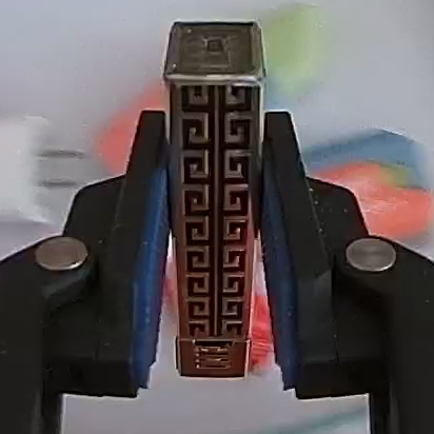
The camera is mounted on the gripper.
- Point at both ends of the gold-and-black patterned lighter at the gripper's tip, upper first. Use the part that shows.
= (212, 21) and (215, 377)
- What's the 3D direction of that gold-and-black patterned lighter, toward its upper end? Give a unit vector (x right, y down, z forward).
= (-0.01, -0.81, -0.58)
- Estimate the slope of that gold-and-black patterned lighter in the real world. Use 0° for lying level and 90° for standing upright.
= 42 degrees
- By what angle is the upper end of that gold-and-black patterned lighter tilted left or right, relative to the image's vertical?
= 0 degrees
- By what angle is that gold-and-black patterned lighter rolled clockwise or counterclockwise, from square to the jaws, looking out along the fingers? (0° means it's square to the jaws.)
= counterclockwise by 1 degree
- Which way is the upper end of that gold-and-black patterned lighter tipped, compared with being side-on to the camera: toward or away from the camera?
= toward
